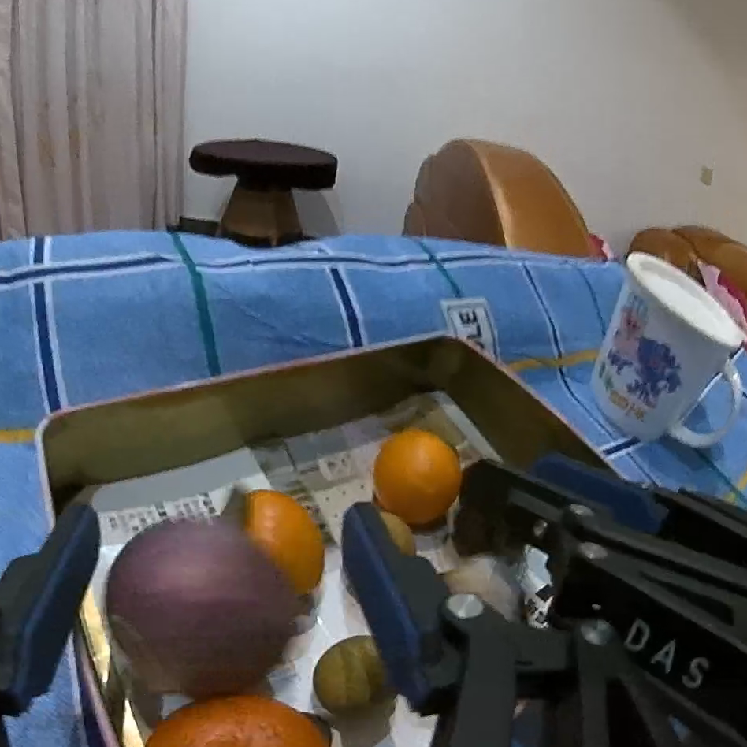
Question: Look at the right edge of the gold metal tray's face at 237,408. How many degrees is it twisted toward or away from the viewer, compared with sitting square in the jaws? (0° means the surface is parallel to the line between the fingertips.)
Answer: Away from the viewer by 22 degrees

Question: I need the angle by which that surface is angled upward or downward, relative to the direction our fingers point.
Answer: Downward by 26 degrees

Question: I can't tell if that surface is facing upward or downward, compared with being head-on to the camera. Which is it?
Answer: Downward

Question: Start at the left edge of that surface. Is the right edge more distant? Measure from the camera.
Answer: Yes

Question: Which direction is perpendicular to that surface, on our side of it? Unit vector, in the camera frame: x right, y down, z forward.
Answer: x=0.58, y=0.60, z=-0.56

